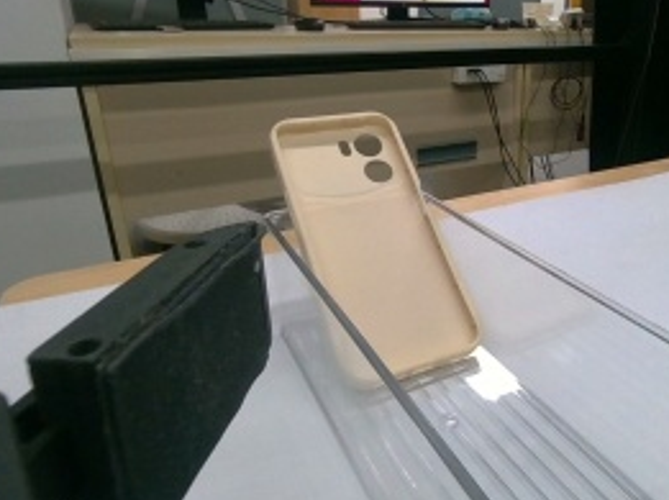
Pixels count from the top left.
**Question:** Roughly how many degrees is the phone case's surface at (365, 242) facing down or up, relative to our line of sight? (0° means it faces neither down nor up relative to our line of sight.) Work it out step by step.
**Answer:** Normal (right, down, forward): x=0.13, y=-0.50, z=-0.86
Result: 31° up.

